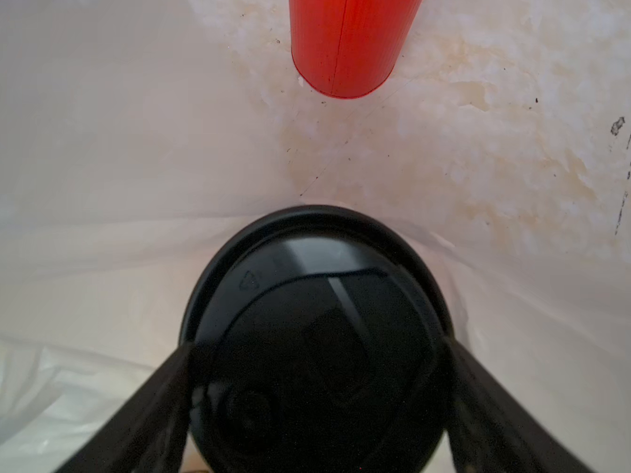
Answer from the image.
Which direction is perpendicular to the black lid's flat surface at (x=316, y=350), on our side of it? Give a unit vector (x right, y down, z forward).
x=-0.04, y=0.03, z=-1.00
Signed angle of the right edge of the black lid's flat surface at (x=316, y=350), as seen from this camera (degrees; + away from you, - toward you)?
-2
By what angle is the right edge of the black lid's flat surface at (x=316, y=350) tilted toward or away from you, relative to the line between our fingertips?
3° toward me
